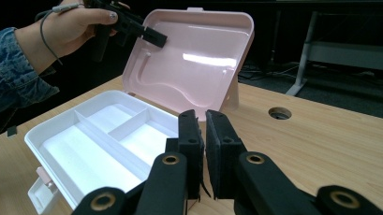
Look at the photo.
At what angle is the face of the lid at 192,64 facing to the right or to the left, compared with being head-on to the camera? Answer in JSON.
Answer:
{"direction": "left", "degrees": 33}
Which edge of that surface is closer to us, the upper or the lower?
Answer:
The lower edge.
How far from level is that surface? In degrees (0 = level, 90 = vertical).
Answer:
46°.
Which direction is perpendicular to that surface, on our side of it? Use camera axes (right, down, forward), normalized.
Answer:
(-0.51, -0.21, -0.83)
